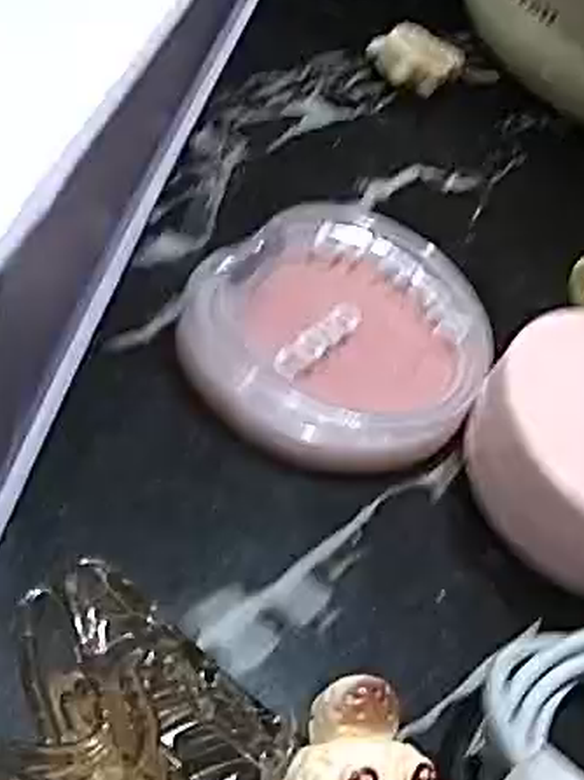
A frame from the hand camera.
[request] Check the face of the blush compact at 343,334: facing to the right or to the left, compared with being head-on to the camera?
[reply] right
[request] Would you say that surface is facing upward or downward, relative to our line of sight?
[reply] up
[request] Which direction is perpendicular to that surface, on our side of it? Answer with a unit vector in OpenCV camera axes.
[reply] [0.28, -0.59, -0.76]
